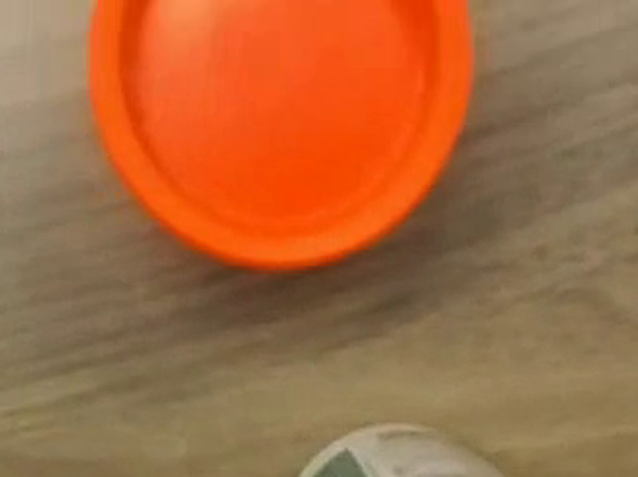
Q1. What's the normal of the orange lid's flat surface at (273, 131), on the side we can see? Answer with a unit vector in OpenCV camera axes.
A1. [0.01, -0.06, -1.00]

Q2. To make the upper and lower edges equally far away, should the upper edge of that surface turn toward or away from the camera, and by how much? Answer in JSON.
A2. {"turn": "toward", "degrees": 7}

